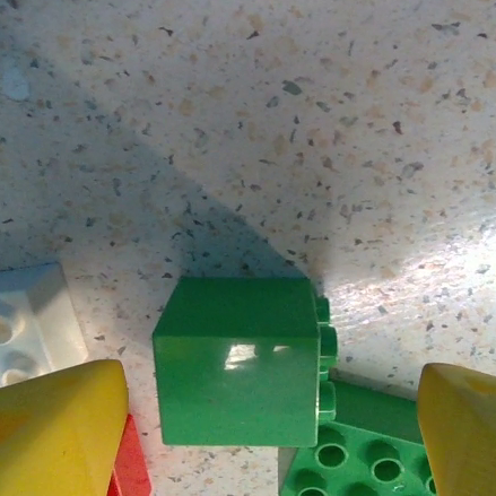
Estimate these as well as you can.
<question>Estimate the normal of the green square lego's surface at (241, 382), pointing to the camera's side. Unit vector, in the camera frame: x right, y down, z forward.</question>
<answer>x=-0.06, y=0.33, z=-0.94</answer>
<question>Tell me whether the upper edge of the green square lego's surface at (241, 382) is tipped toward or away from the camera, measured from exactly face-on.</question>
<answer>toward</answer>
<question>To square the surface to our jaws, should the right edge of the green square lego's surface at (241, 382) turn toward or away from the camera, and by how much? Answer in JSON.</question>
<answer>{"turn": "none", "degrees": 0}</answer>
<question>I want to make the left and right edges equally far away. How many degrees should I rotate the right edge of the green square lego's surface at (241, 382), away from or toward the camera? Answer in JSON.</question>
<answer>{"turn": "away", "degrees": 5}</answer>
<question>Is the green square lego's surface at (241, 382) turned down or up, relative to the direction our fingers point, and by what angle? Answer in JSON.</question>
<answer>{"direction": "up", "degrees": 11}</answer>
